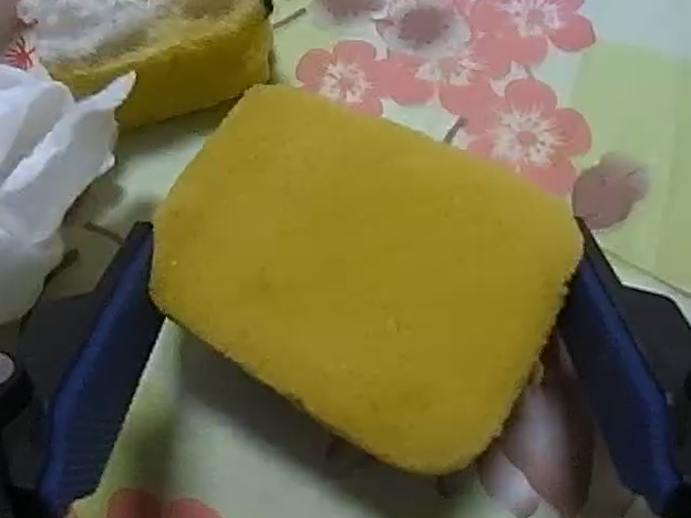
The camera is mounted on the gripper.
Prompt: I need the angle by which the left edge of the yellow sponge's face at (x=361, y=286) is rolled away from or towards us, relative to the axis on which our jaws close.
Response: 7 deg away

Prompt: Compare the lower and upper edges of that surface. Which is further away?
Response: Upper

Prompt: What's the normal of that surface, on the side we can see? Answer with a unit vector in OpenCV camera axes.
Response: [-0.14, -0.29, -0.95]

